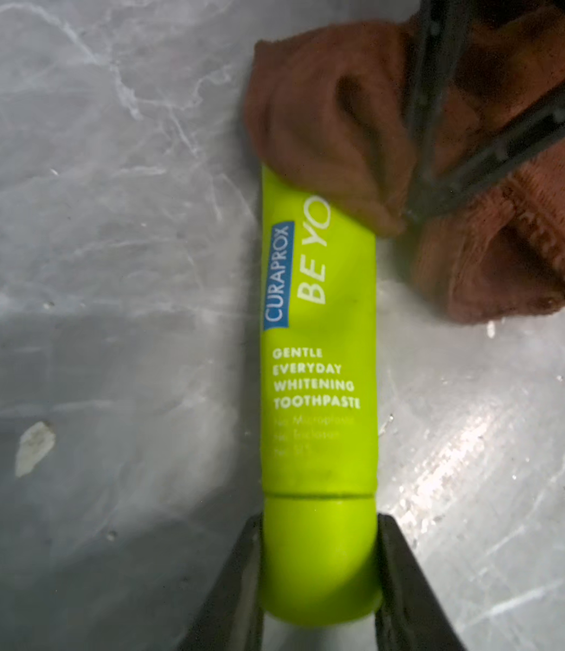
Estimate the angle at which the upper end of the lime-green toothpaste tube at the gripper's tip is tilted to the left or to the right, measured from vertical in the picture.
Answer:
1 degree to the left
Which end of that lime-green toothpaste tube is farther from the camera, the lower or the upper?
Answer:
the upper end
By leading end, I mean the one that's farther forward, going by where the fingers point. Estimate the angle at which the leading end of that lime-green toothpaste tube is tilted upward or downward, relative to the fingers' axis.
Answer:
48 degrees upward
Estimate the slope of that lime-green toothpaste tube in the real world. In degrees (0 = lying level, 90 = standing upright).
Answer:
2 degrees
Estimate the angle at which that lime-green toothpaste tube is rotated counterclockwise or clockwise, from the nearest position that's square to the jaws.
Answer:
1 degree counterclockwise
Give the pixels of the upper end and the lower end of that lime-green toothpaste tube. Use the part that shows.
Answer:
[313, 168] and [318, 625]
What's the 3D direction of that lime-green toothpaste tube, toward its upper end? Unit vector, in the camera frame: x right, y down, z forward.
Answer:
(0.01, -0.96, 0.26)
